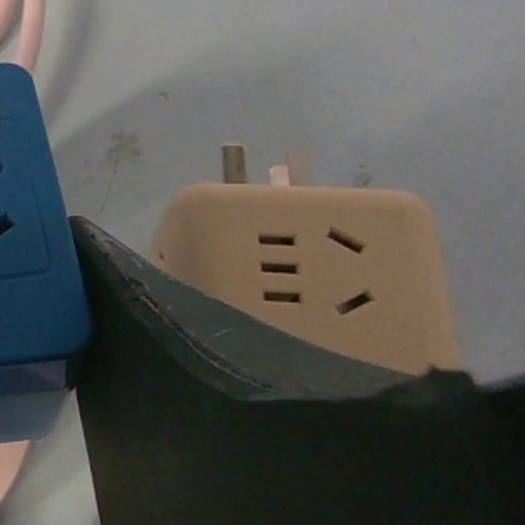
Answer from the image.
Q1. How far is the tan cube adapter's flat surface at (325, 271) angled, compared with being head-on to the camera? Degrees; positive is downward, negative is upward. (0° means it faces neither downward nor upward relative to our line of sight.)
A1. -17

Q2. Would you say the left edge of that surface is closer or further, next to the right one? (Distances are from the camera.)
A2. Closer.

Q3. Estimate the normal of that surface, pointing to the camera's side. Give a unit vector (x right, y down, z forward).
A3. [0.28, -0.28, -0.92]

